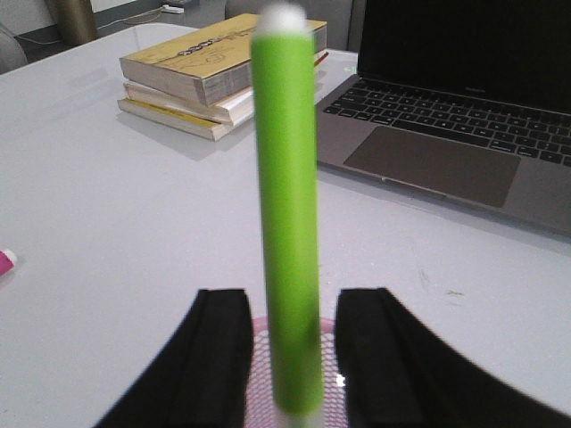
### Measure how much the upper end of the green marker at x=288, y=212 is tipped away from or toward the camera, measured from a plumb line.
22° away from the camera

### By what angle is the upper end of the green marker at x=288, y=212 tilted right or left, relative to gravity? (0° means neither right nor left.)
2° right

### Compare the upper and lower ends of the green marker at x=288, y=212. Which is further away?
the lower end

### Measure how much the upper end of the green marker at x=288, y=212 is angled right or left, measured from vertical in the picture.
3° left

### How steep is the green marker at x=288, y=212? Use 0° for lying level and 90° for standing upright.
68°

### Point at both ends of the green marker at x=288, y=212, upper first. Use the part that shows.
x=279, y=3 and x=298, y=427

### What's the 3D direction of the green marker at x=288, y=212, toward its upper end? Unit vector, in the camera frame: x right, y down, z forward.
(-0.05, -0.95, -0.31)

